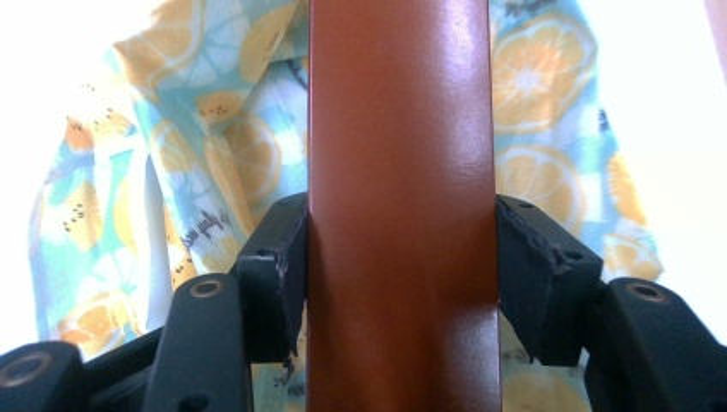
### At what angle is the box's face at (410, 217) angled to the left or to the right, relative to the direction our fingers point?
right by 3°

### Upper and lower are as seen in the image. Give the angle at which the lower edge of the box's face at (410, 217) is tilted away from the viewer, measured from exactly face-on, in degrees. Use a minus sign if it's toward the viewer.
-3

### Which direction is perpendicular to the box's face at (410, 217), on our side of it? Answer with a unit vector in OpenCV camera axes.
(0.05, -0.09, -0.99)

